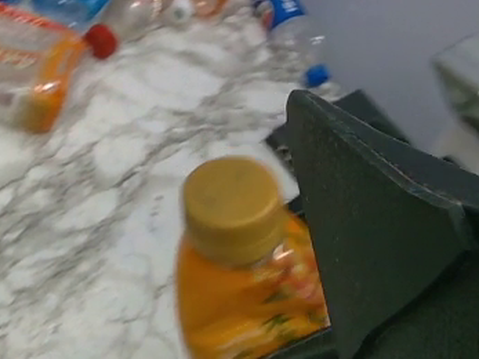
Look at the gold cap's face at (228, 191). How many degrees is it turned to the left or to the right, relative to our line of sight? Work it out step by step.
Normal (right, down, forward): (-0.05, -0.71, -0.70)
Result: To the left by 5 degrees.
